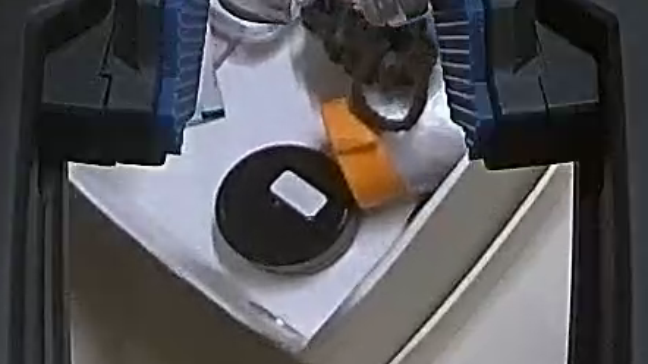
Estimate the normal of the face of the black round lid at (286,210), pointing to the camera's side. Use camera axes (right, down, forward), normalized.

x=-0.26, y=-0.28, z=-0.92

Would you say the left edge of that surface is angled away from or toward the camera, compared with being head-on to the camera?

away

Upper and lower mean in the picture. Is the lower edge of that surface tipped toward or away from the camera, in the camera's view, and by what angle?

16° toward

